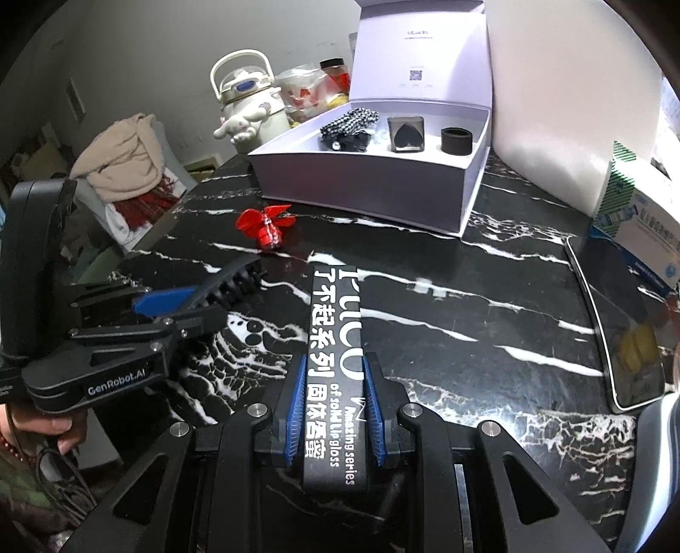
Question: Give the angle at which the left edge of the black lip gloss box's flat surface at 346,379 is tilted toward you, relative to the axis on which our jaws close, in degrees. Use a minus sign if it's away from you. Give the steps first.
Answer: Normal (right, down, forward): x=-0.01, y=-0.69, z=-0.72
Line between the fingertips: x=1.00, y=0.00, z=0.02
Result: -2

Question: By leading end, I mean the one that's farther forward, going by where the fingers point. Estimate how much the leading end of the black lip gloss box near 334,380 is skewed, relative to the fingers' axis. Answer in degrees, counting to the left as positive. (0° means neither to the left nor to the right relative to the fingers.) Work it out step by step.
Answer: Ends: upper 334,266; lower 335,492
Axis, lower to upper (right, down, forward): x=-0.01, y=-0.72, z=0.70
Fingers: x=-0.02, y=-0.20, z=0.98
Result: 0

